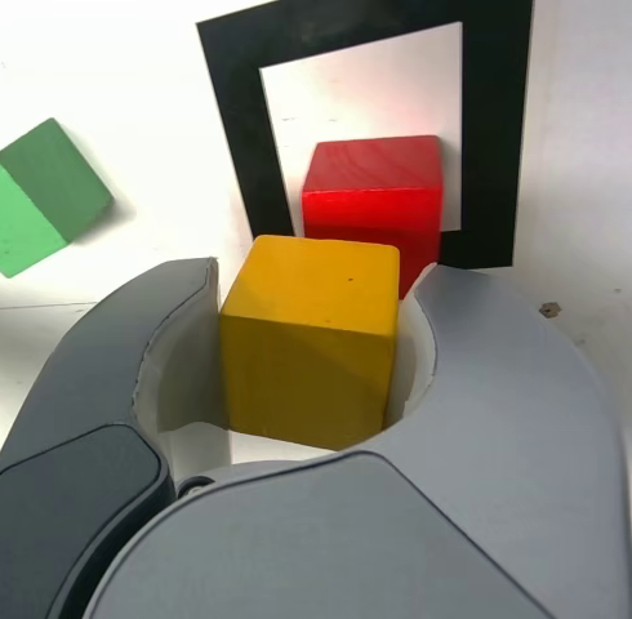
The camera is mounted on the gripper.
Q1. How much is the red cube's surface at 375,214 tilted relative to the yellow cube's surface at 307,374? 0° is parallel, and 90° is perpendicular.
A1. 10°

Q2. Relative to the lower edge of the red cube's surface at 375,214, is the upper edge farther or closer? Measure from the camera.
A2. Closer

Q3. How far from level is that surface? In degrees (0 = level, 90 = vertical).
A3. 2°

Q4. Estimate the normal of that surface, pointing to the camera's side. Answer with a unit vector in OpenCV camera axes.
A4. (-0.13, 0.59, -0.79)

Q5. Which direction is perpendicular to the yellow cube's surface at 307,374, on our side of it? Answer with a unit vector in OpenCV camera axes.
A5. (-0.15, 0.44, -0.88)

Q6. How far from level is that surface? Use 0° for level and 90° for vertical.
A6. 12°

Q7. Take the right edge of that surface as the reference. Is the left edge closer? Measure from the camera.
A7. No

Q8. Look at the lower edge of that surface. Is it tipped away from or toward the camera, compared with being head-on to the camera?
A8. Away

